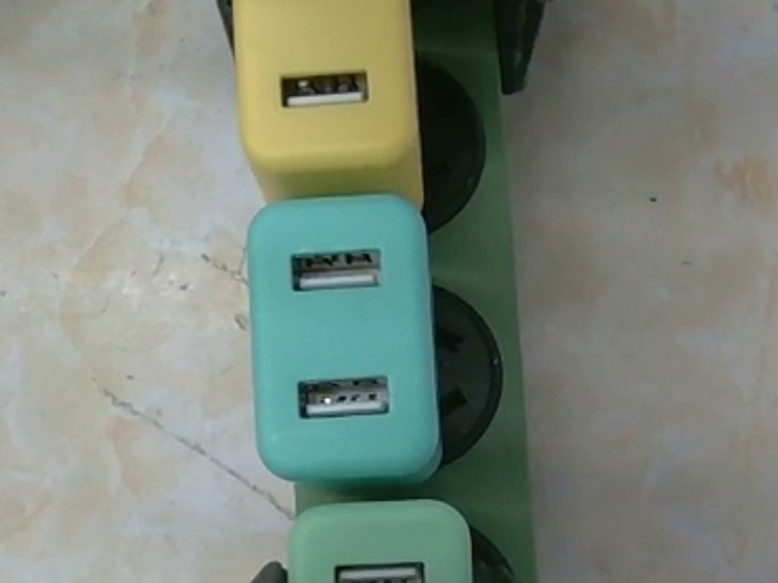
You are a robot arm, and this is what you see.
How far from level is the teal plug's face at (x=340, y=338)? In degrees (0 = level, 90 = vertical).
5 deg.
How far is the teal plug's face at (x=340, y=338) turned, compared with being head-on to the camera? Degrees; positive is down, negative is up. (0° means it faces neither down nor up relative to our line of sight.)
-10
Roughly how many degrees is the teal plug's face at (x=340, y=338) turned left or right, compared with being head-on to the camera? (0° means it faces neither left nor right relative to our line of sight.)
6 deg left.
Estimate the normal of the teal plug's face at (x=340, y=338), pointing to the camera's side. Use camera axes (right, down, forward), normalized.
x=-0.05, y=-0.22, z=-0.97
